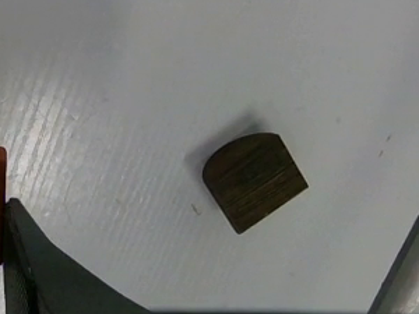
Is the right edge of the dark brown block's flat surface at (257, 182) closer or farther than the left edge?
Farther.
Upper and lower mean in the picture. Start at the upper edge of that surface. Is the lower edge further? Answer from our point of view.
Yes.
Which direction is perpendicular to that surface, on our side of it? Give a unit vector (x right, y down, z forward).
[0.45, 0.27, -0.85]
